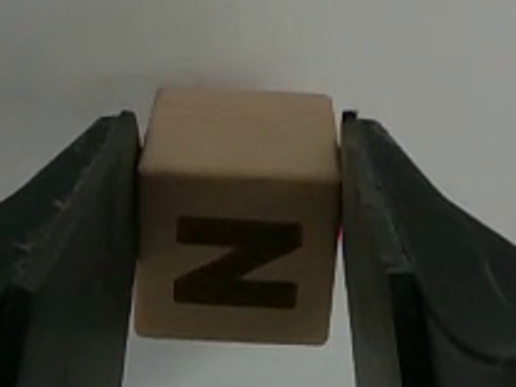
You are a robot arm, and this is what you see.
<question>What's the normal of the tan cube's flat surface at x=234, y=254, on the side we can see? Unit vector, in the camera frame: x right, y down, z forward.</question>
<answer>(-0.05, 0.51, -0.86)</answer>
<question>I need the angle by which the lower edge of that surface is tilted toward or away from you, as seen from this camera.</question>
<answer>34 degrees away.</answer>
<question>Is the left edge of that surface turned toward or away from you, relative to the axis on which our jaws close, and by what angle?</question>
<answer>2 degrees away.</answer>
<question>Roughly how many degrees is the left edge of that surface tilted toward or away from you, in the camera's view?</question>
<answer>5 degrees away.</answer>
